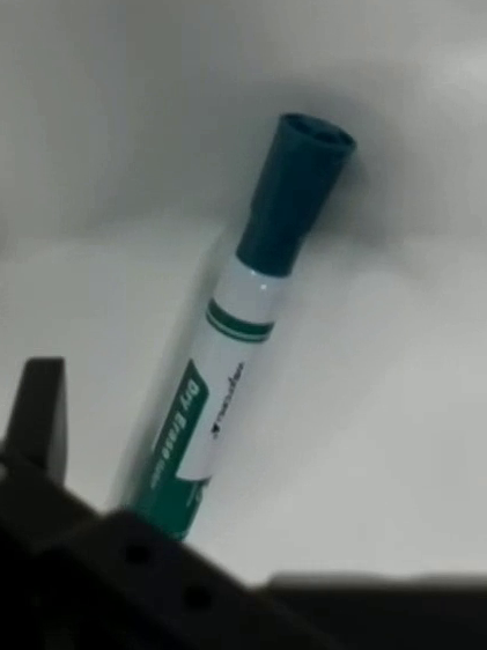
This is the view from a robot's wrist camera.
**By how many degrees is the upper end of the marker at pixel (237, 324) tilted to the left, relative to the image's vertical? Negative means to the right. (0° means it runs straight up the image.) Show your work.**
Ends: upper (318, 118); lower (155, 529)
Result: -22

